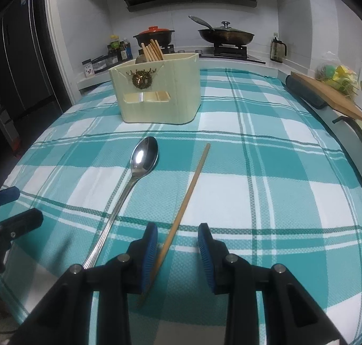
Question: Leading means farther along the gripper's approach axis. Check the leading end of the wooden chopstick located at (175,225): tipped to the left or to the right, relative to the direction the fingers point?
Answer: right

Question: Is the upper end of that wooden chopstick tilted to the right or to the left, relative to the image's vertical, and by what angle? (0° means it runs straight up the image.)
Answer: 23° right

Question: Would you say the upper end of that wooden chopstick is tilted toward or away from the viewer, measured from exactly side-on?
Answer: away

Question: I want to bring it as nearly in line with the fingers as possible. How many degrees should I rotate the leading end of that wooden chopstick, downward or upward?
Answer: turn it 38° down

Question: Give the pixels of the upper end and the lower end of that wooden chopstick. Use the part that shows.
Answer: (209,143) and (139,305)

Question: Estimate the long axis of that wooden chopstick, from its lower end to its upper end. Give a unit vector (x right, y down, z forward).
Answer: [0.35, -0.70, 0.63]

